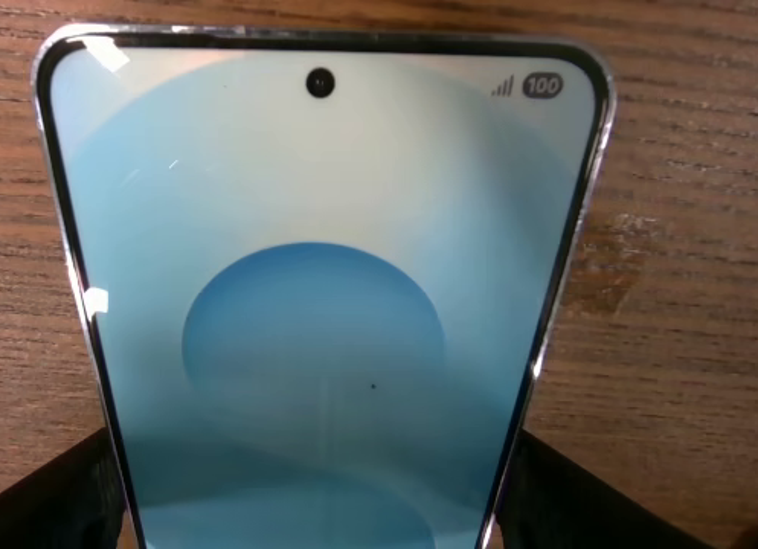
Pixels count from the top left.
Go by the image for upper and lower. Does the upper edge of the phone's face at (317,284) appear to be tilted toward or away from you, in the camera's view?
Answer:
toward me
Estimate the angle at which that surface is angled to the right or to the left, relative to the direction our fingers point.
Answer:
to the right by 1 deg
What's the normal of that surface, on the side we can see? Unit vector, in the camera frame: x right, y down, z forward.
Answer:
x=0.12, y=0.41, z=-0.90
